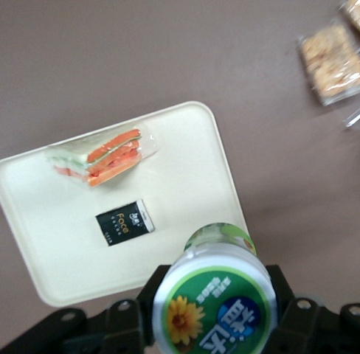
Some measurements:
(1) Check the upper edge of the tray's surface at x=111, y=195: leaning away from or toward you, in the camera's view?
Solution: Toward me.
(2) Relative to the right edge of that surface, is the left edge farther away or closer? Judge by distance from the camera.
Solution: Farther away.
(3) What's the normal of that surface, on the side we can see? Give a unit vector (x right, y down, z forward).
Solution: x=-0.25, y=0.15, z=-0.96
